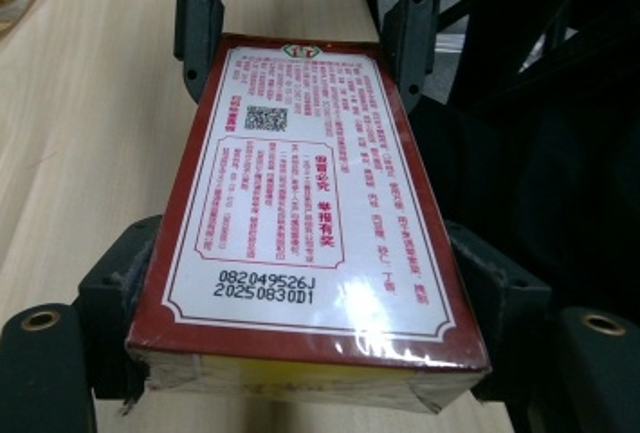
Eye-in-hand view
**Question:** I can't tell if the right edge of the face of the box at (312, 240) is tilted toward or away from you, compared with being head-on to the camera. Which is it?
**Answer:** away from me

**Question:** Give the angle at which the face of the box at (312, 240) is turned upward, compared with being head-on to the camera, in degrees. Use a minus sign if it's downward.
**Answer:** 35

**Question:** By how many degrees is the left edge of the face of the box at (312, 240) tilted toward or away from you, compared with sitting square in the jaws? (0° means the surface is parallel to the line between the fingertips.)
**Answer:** 2° toward me

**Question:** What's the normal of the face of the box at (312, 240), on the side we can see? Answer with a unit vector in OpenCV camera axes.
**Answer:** [0.15, -0.62, -0.77]

